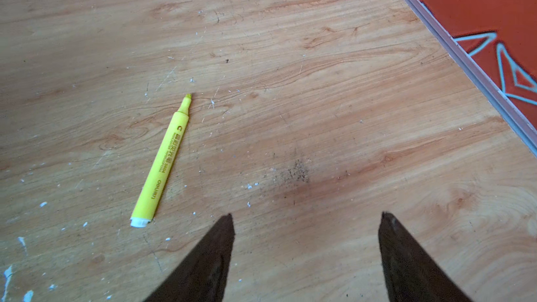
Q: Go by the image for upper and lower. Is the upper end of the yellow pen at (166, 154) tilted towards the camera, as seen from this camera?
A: no
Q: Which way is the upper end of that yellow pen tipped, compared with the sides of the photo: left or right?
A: right
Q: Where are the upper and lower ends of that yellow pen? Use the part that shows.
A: (190, 93) and (137, 227)
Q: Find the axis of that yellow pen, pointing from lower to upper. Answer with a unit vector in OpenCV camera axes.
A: [0.14, -0.93, 0.33]
